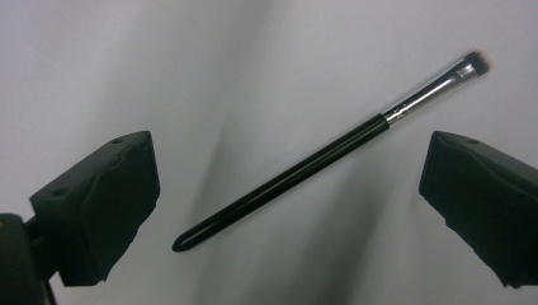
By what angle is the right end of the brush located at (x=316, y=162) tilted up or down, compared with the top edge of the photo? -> 32 degrees up
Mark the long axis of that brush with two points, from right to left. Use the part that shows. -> (x=483, y=59) and (x=173, y=249)
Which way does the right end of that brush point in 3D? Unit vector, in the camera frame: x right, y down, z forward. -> [0.85, -0.53, -0.05]
